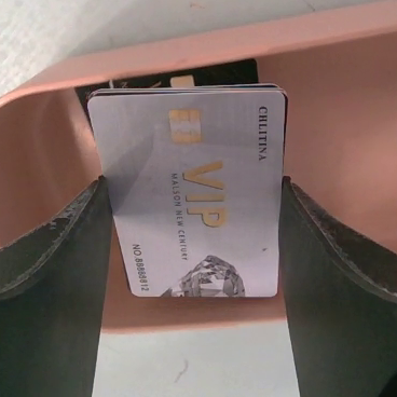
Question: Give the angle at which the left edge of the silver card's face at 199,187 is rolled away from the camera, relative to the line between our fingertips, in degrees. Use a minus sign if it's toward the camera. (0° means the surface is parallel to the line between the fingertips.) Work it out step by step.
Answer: Normal (right, down, forward): (-0.03, 0.59, -0.81)
Line between the fingertips: (1.00, 0.00, 0.00)
Result: 2

